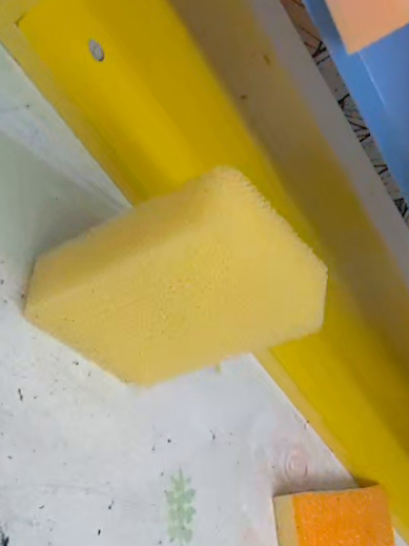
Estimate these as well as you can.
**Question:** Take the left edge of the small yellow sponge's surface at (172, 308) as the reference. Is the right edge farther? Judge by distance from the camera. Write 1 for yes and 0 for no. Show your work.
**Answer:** Normal (right, down, forward): (-0.17, 0.78, -0.60)
Result: 0

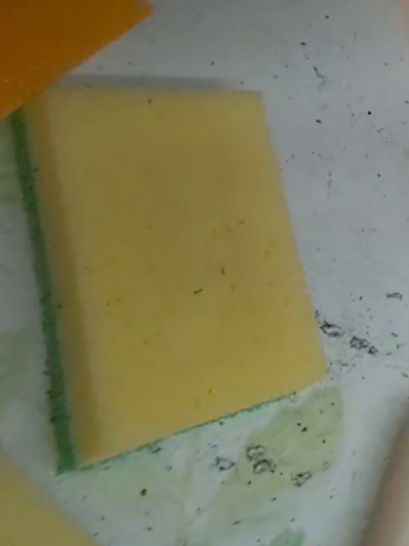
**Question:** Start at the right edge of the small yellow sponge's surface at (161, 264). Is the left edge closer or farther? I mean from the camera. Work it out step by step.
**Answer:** Normal (right, down, forward): (0.46, -0.31, -0.83)
Result: Closer

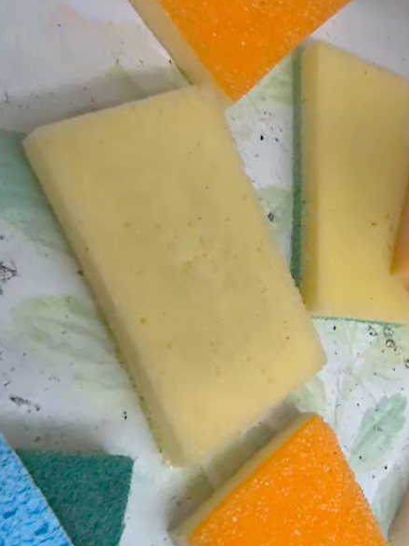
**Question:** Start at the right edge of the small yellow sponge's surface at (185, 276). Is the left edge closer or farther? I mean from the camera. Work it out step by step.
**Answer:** Normal (right, down, forward): (0.44, -0.14, -0.89)
Result: Closer

